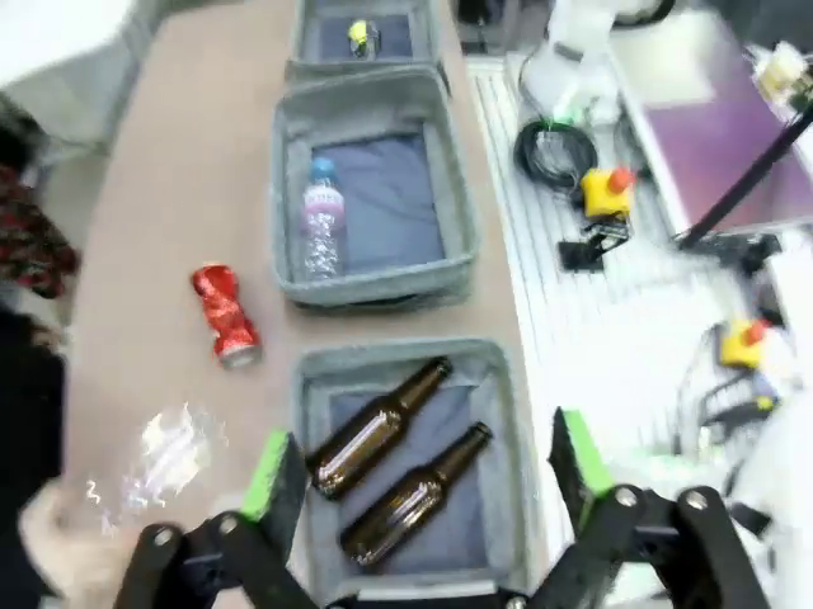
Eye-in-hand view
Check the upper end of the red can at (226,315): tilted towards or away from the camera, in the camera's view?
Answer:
Away from the camera
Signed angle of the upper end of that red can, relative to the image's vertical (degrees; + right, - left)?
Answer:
-18
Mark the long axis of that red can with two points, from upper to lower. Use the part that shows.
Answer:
(210,264) and (243,365)
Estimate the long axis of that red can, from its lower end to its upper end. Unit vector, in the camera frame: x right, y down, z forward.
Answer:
(-0.45, -0.81, 0.38)
